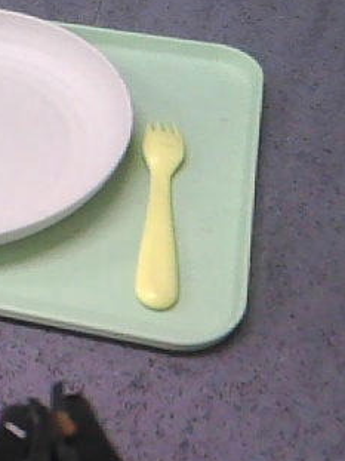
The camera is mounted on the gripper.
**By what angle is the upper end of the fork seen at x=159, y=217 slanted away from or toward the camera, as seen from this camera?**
46° away

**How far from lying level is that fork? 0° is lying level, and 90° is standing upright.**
0°

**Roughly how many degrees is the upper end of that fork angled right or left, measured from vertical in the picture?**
3° right

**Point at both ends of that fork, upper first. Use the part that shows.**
x=164, y=123 and x=155, y=309

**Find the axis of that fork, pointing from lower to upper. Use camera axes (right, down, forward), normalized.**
x=0.02, y=-0.71, z=0.70

